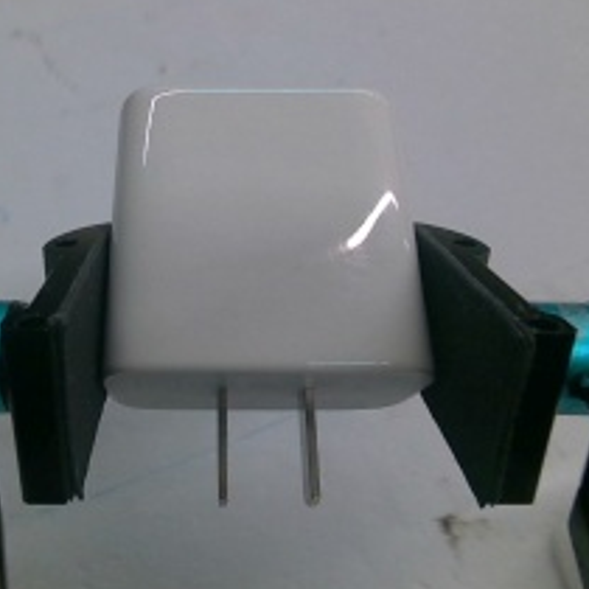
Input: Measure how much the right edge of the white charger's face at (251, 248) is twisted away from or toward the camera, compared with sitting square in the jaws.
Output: 0 degrees
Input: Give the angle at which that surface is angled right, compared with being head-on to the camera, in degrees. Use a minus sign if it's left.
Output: 4
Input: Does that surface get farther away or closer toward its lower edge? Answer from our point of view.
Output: closer
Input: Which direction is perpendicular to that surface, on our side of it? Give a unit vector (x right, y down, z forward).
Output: (0.13, -0.37, -0.92)
